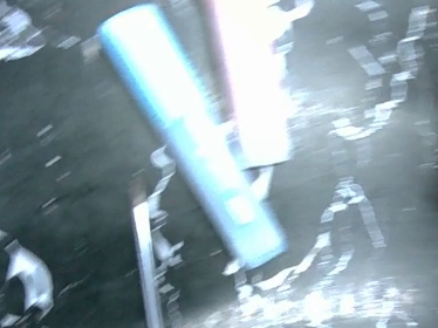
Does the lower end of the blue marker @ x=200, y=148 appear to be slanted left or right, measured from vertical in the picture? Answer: right
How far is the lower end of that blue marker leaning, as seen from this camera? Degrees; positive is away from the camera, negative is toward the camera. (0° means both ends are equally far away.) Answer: 1
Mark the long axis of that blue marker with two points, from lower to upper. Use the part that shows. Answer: x=266, y=261 and x=121, y=12
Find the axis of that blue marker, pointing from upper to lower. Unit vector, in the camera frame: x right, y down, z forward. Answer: [0.48, 0.88, 0.05]
